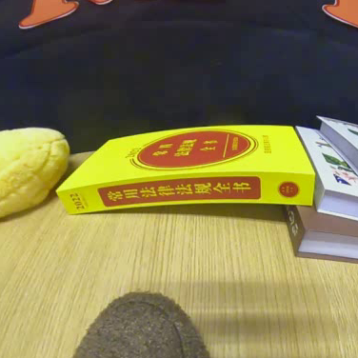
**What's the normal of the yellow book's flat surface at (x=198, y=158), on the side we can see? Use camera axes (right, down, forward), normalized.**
[-0.19, -0.87, -0.45]

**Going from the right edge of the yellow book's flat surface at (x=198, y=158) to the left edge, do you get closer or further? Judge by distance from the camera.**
Further

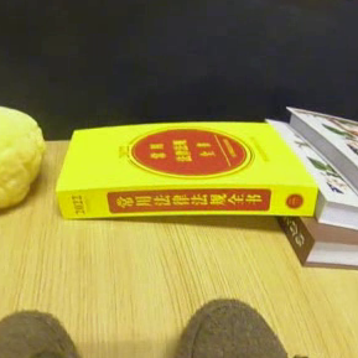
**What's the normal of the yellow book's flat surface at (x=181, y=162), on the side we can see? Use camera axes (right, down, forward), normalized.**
[-0.03, -0.85, -0.52]

